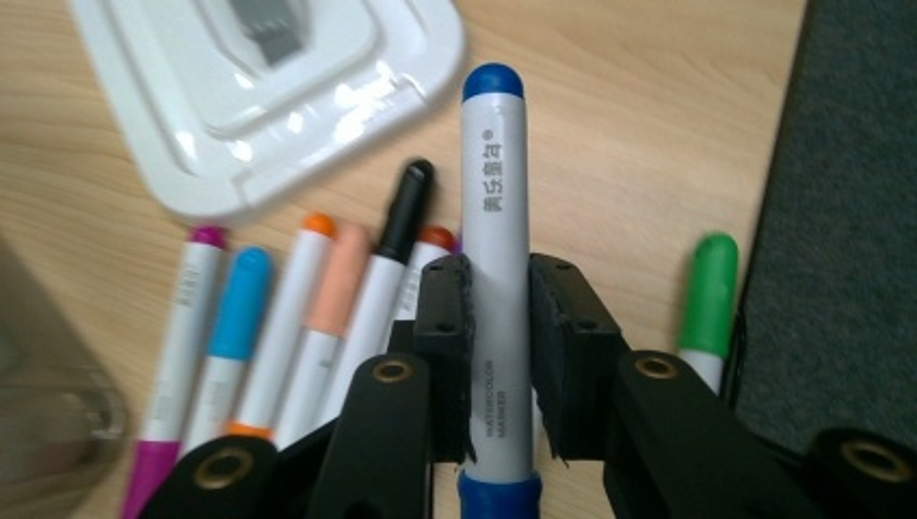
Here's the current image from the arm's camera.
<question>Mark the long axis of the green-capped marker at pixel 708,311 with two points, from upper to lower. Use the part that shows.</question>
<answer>717,234 and 699,389</answer>
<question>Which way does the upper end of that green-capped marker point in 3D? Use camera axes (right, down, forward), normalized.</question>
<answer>x=0.22, y=-0.96, z=0.20</answer>
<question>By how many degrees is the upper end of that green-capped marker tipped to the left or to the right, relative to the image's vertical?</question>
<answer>Right by 6°.</answer>
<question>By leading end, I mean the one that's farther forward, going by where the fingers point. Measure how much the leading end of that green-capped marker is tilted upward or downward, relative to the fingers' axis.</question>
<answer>Up by 60°.</answer>
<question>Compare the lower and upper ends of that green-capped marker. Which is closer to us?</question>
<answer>Lower.</answer>
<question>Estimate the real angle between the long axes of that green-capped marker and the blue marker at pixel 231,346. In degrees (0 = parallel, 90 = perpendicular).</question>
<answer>3°.</answer>
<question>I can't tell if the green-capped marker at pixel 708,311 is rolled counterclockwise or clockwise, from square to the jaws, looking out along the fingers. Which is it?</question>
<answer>CW.</answer>
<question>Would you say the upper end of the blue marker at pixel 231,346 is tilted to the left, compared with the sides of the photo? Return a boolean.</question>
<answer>False</answer>
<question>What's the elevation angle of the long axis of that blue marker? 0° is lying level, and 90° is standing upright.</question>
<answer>0°.</answer>
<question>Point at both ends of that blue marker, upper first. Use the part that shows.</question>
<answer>259,248 and 199,456</answer>
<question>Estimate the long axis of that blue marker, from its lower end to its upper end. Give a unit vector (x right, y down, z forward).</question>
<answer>x=0.18, y=-0.96, z=0.24</answer>
